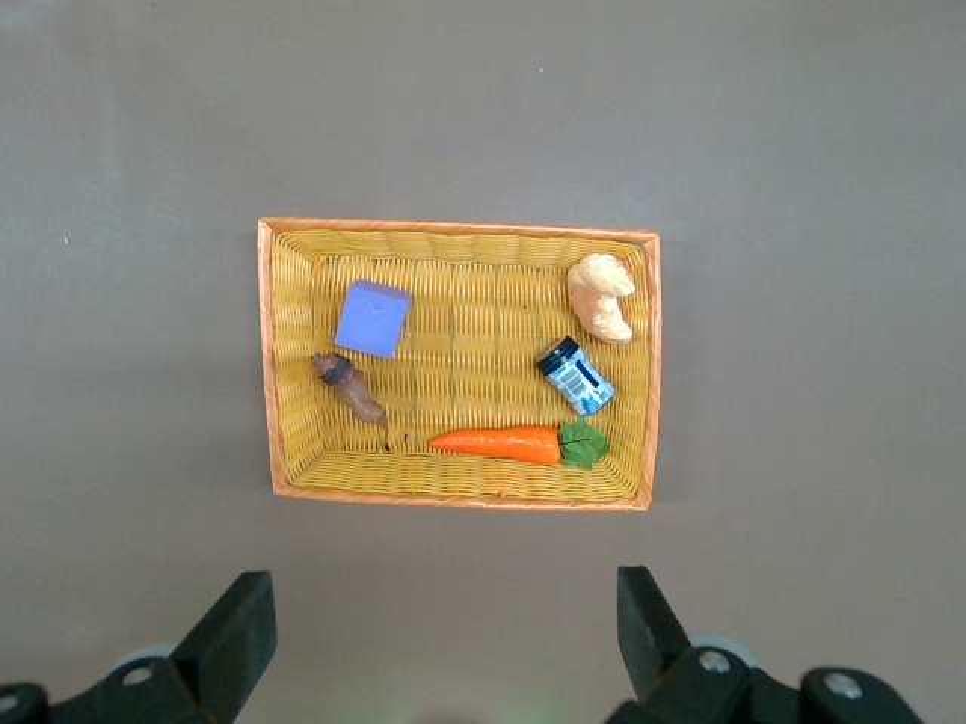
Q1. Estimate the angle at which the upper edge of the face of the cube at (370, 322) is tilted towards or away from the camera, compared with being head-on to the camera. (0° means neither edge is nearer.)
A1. Towards the camera by 5°.

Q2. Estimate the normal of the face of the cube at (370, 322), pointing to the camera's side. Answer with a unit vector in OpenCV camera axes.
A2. [-0.01, 0.15, -0.99]

